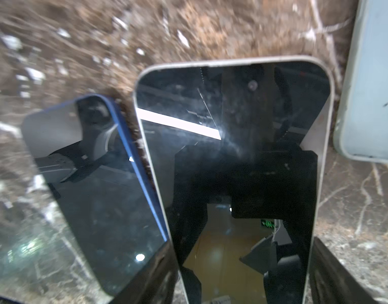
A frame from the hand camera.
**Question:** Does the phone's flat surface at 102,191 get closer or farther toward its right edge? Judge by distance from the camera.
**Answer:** Closer

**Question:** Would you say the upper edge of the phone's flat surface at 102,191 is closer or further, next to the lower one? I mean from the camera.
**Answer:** Closer

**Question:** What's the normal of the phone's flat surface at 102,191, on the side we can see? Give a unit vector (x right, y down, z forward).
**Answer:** x=-0.30, y=0.22, z=-0.93

